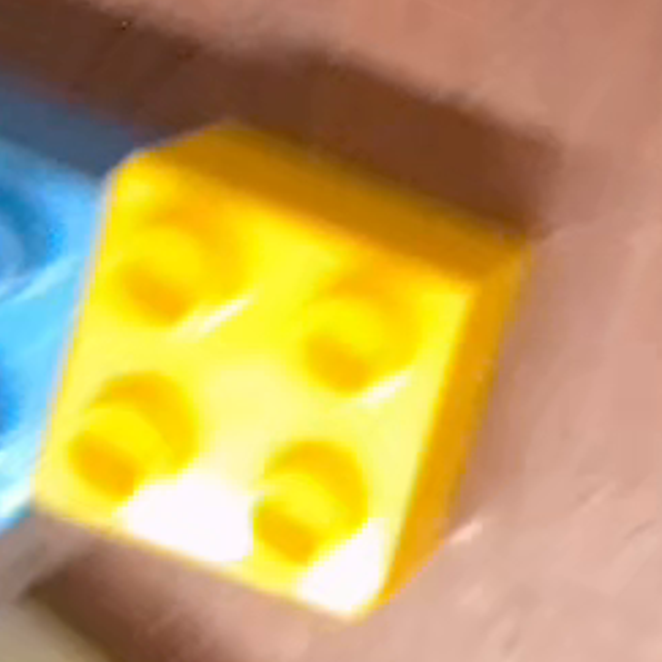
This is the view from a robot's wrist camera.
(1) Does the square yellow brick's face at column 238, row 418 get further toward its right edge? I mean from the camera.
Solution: No.
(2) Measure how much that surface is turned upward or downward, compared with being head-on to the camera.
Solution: Down by 15 degrees.
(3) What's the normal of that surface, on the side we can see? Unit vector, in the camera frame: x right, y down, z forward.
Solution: [-0.35, 0.20, -0.92]
